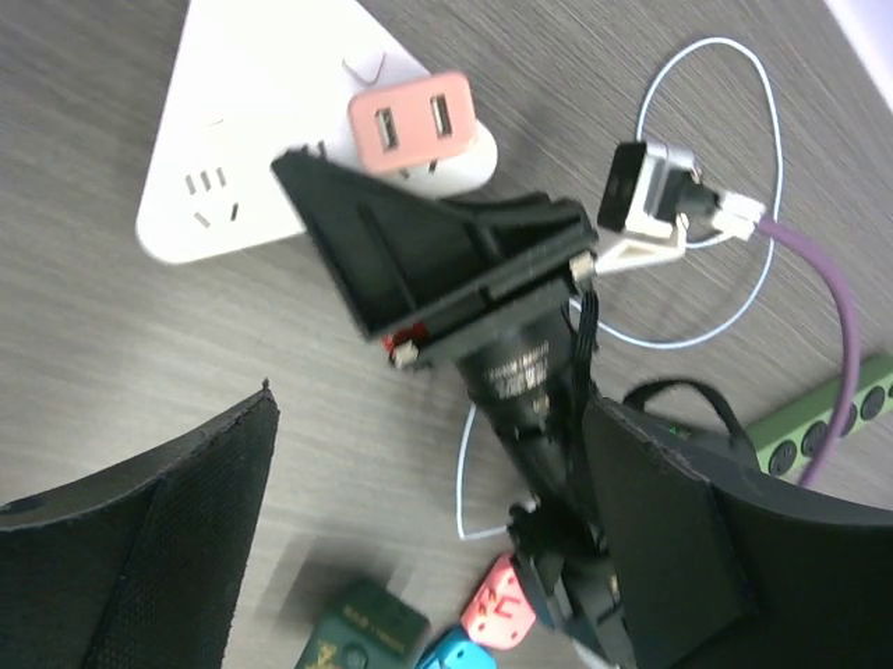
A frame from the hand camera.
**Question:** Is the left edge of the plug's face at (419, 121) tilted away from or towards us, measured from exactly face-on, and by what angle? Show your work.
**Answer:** Normal (right, down, forward): [0.05, 0.34, -0.94]
Result: 0°.

